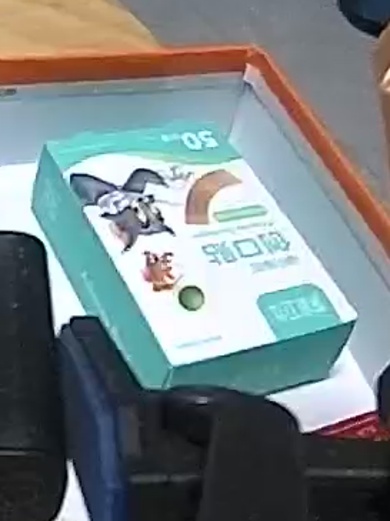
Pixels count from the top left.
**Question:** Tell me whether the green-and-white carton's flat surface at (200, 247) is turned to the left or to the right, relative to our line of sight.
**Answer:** to the right

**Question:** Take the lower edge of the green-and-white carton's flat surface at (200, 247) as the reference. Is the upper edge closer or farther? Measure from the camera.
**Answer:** farther

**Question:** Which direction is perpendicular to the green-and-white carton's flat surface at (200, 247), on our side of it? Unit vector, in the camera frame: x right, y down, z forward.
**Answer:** x=0.27, y=-0.68, z=-0.68

